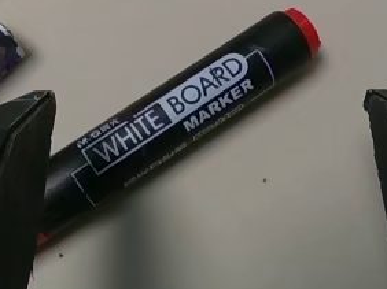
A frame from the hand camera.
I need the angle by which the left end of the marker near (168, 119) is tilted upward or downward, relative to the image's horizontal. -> Downward by 34°.
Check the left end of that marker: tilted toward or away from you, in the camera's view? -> Toward me.
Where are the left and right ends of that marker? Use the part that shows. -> (22, 218) and (311, 22)
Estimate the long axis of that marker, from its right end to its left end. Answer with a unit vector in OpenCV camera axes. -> [-0.81, 0.56, -0.15]
